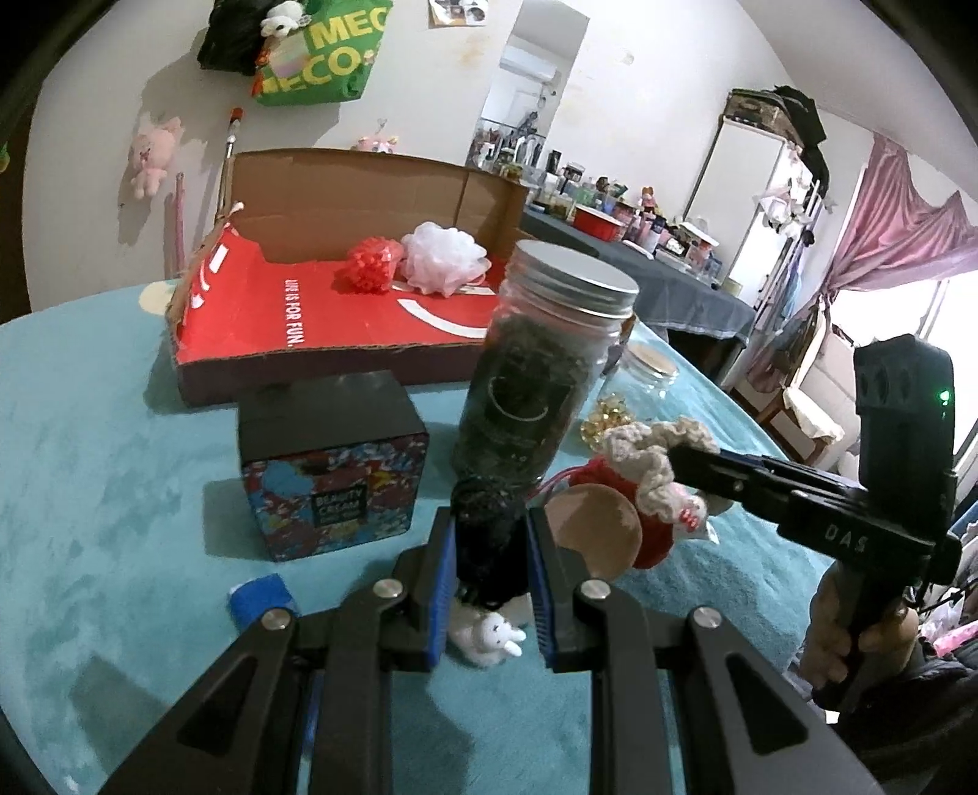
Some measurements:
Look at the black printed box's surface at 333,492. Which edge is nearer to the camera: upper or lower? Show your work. Normal (right, down, forward): x=0.48, y=0.61, z=-0.63
Result: the upper edge
